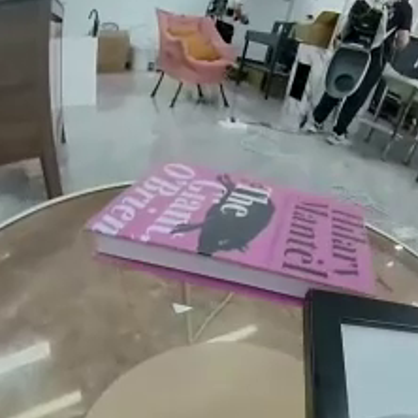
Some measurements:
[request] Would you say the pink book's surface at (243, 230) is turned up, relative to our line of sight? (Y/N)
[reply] Y
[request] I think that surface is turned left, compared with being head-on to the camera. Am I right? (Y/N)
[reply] N
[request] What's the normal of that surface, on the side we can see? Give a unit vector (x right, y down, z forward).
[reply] [0.08, -0.86, -0.51]
